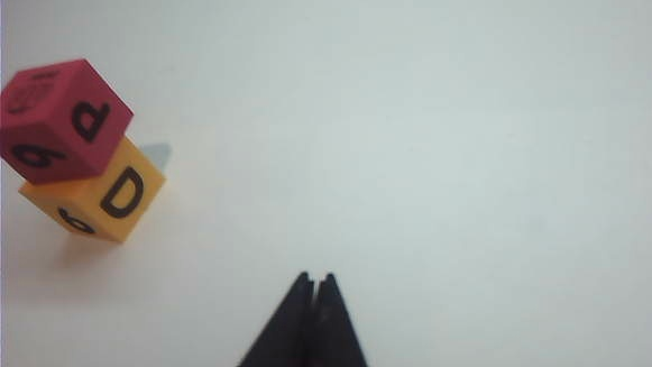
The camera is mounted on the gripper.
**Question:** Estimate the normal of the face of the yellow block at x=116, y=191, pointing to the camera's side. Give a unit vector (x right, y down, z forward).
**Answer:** [0.88, 0.11, -0.46]

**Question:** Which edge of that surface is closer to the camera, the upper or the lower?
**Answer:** The upper edge.

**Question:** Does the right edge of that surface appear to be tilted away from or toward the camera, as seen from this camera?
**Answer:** Away from the camera.

